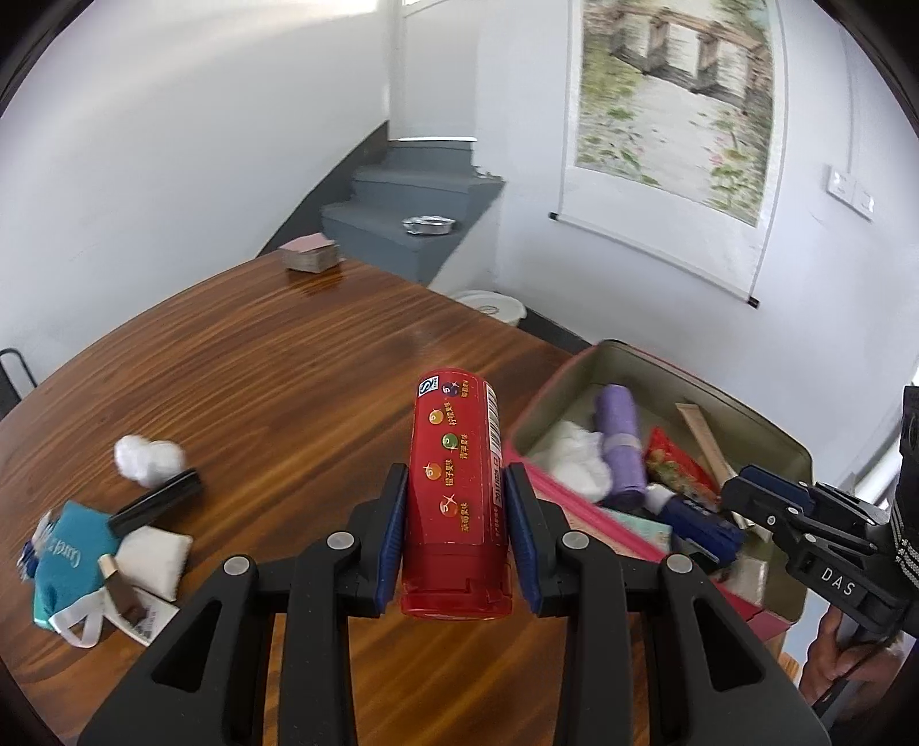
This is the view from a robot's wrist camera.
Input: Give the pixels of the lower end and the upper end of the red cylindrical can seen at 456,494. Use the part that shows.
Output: 454,619 and 457,368
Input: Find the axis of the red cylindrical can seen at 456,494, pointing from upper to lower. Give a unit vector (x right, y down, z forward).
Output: [0.00, 0.76, -0.65]
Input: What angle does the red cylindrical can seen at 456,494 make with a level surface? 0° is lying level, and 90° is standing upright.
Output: 10°
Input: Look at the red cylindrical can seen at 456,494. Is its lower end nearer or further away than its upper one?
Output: nearer
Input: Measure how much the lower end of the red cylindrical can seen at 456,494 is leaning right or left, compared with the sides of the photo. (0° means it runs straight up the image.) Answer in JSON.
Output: {"direction": "left", "degrees": 1}
